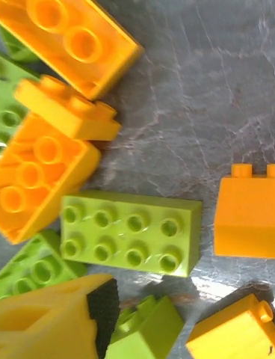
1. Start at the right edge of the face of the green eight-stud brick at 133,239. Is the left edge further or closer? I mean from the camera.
further
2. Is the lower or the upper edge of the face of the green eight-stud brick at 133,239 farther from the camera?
the lower edge
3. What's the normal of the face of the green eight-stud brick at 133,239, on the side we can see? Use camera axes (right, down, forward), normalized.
x=-0.46, y=0.11, z=-0.88
